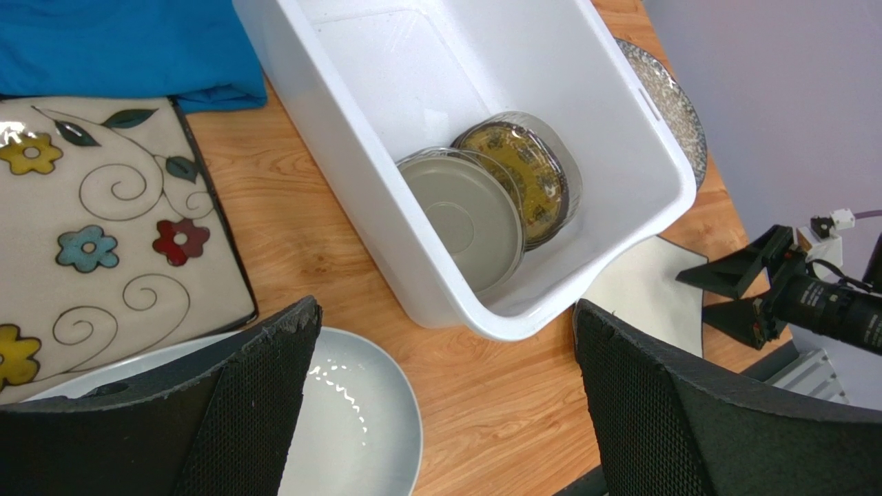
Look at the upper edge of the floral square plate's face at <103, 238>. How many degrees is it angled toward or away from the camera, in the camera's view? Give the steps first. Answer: Normal (right, down, forward): [0.41, -0.30, -0.86]
Result: away from the camera by 19 degrees
